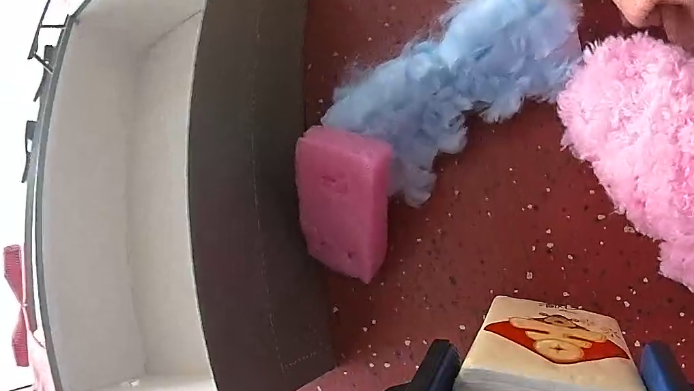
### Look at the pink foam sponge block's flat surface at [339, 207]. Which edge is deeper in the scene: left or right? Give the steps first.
Normal (right, down, forward): (-0.57, 0.31, -0.76)
Result: Left

